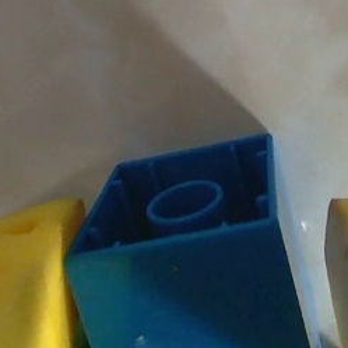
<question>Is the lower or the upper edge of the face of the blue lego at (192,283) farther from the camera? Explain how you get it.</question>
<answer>Normal (right, down, forward): (-0.17, 0.43, -0.89)
Result: Lower.</answer>
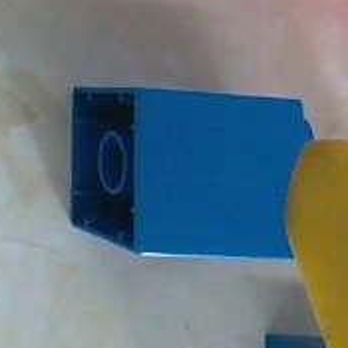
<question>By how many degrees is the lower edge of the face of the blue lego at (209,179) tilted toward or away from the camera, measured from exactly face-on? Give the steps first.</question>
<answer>Normal (right, down, forward): (0.49, 0.07, -0.87)
Result: 5 degrees away.</answer>
